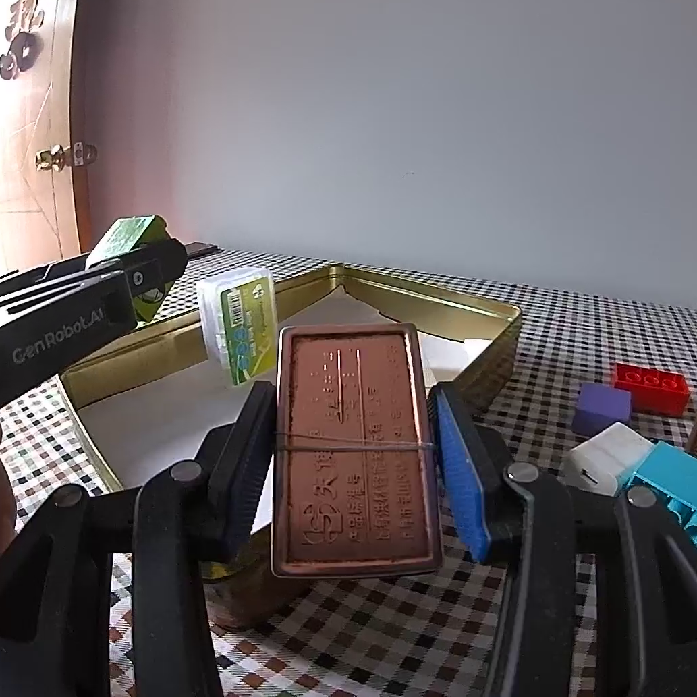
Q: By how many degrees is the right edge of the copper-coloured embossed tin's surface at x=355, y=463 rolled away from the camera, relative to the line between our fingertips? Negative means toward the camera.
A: -1
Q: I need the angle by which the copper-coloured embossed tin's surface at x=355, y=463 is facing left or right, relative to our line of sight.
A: 0 degrees
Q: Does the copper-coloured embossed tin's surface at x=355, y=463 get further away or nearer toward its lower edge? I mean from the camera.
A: Nearer
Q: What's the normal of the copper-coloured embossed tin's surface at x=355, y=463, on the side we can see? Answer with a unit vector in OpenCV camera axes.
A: x=-0.02, y=-0.54, z=-0.84
